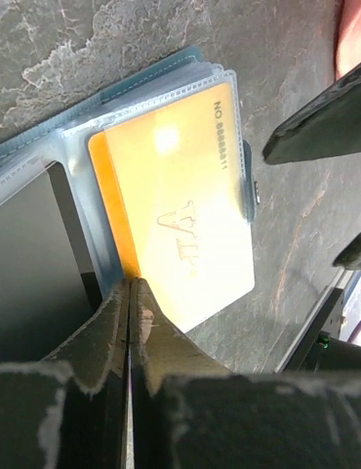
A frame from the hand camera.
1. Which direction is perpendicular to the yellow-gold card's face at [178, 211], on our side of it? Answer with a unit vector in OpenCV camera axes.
(0.60, 0.34, -0.73)
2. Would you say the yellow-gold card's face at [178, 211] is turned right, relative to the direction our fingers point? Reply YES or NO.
YES
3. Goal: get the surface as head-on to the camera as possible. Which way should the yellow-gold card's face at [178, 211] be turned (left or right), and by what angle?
turn it 38° left
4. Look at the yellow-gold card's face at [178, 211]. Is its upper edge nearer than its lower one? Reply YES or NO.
YES
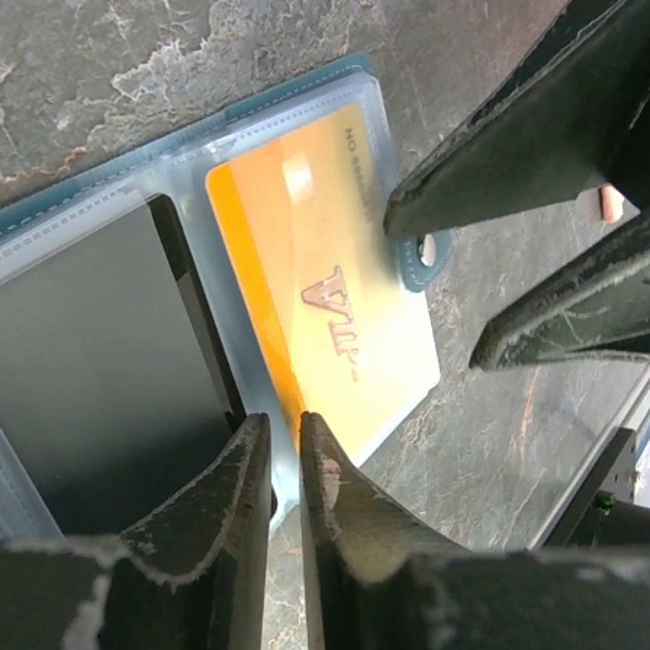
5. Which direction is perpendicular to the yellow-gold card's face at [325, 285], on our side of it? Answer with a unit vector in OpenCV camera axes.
(0.76, 0.11, -0.65)
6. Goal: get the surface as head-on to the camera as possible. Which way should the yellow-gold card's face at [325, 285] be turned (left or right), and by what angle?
turn it 49° left
